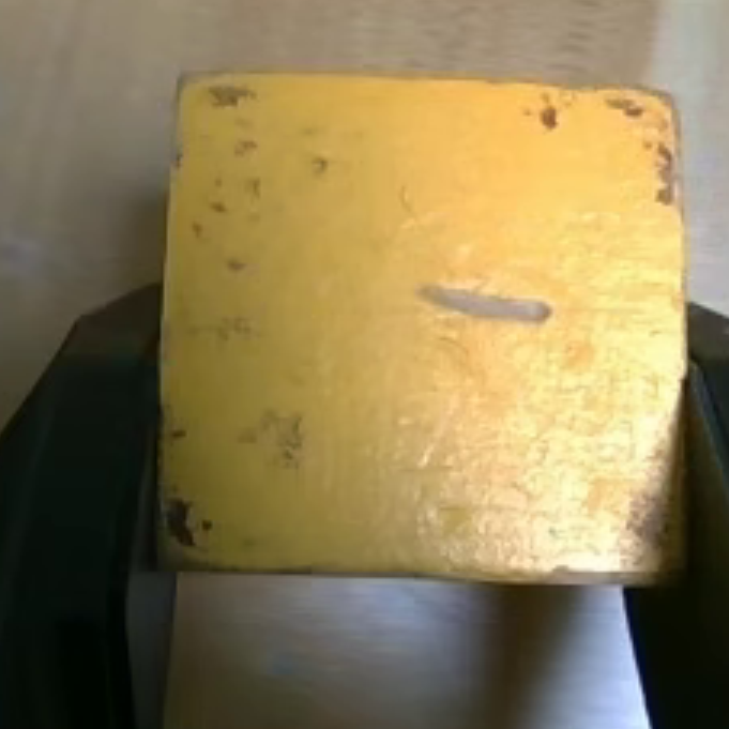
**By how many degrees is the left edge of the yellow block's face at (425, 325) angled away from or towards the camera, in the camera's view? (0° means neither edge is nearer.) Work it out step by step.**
Normal (right, down, forward): (0.08, -0.15, -0.99)
Result: towards the camera by 7°

